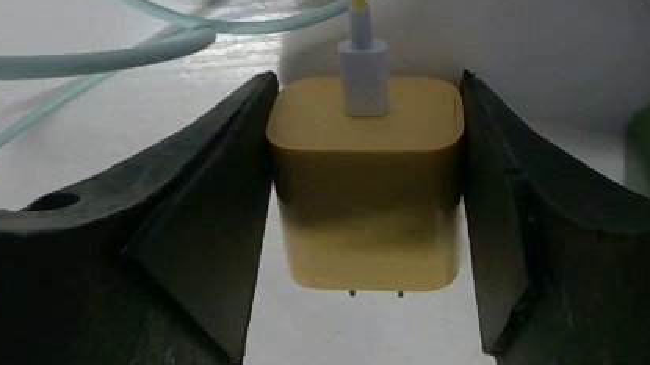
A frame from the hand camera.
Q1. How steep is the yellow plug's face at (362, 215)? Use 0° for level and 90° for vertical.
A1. 5°

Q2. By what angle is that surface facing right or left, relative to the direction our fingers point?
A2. 3° left

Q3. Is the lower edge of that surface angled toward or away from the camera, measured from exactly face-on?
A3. Away from the camera

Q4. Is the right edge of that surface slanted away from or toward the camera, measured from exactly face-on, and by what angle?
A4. 8° toward the camera

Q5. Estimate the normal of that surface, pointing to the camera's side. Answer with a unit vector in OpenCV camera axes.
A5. [-0.15, 0.65, -0.75]

